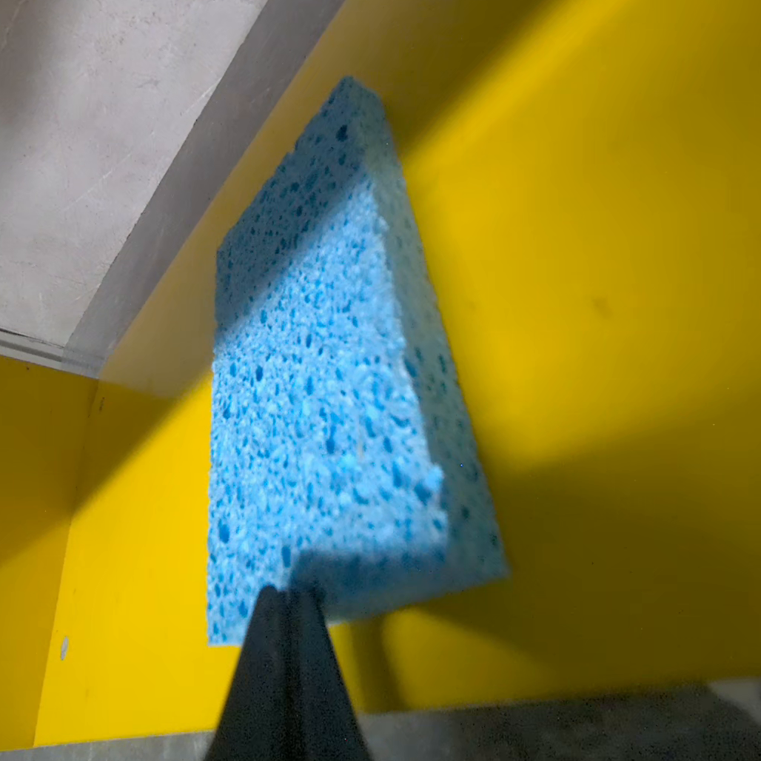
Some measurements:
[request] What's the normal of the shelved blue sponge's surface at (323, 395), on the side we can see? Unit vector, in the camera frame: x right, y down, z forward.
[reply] [-0.70, -0.22, -0.68]
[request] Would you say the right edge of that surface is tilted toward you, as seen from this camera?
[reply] Yes
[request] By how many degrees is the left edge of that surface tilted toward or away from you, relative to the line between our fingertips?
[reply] 54 deg away from me
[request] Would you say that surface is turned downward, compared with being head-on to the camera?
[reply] No
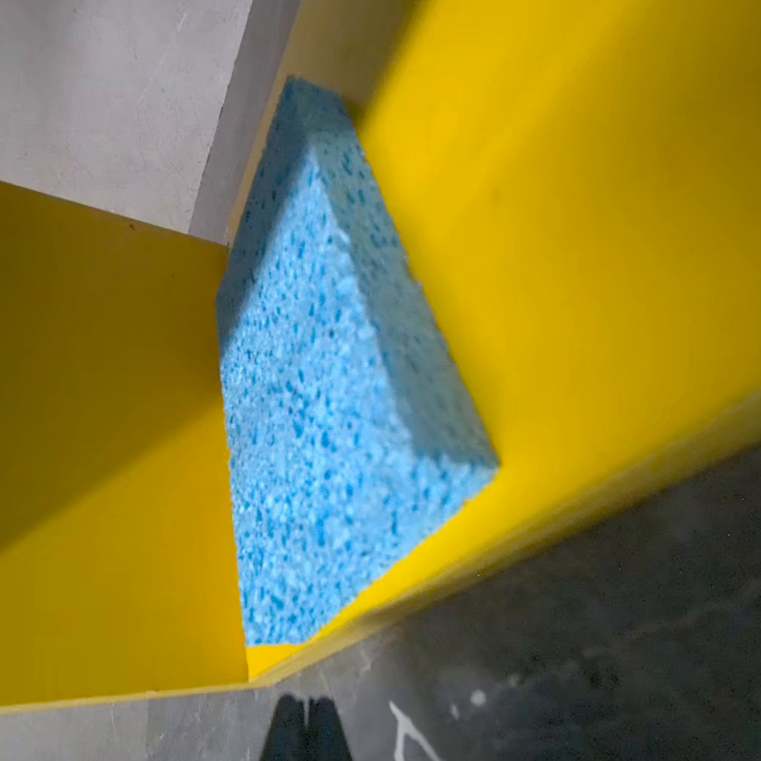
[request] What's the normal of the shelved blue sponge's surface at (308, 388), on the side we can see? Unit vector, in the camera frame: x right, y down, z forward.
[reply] [-0.82, -0.15, -0.55]
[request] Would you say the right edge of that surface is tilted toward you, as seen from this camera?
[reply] Yes
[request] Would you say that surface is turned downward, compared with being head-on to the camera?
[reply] No
